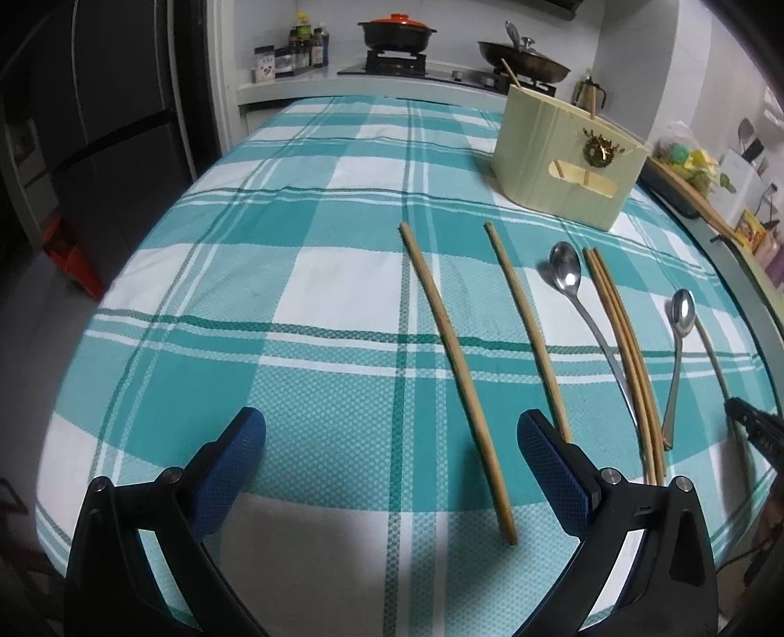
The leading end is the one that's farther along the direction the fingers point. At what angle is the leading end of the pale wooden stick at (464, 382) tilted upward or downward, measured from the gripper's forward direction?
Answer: 38 degrees upward
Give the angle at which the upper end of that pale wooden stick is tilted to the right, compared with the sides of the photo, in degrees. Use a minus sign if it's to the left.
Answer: -19
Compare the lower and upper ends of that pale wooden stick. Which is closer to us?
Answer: the lower end
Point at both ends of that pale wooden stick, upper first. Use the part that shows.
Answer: (403, 222) and (514, 544)
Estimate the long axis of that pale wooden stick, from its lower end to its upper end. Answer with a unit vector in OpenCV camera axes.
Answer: x=-0.20, y=-0.78, z=0.60
